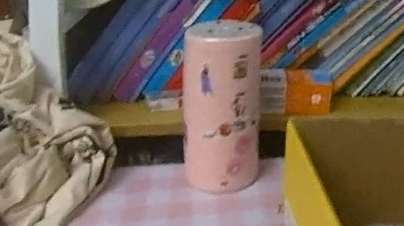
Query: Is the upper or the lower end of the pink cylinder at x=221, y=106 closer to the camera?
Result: Upper
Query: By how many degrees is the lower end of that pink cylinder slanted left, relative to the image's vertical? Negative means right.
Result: -1
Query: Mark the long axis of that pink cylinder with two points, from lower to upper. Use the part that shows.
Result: x=225, y=192 and x=223, y=20
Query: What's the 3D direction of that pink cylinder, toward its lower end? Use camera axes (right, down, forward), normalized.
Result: (0.06, 0.93, 0.37)
